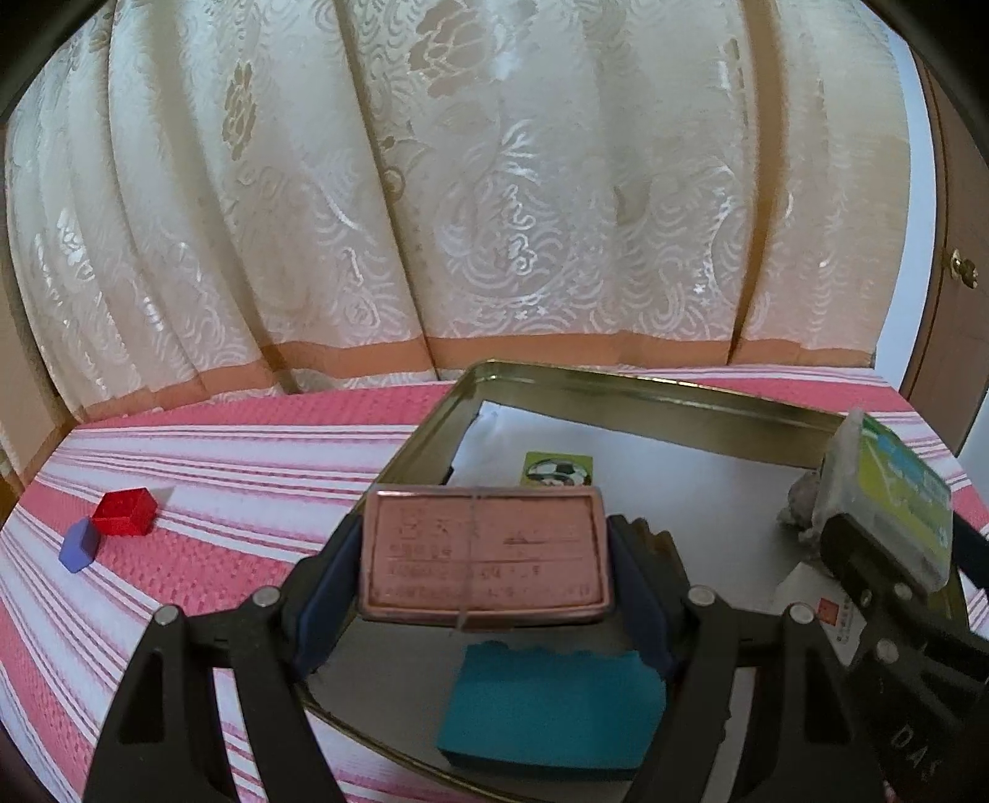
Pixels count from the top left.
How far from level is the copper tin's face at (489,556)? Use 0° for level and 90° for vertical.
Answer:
16 degrees
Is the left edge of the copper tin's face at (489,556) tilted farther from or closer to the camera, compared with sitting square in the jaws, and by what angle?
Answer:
1 degree farther
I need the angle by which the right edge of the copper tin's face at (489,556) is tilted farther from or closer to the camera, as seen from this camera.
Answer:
1 degree farther
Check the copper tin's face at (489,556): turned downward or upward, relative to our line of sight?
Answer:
up
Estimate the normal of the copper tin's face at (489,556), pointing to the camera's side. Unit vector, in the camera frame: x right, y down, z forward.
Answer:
(0.02, -0.66, -0.75)
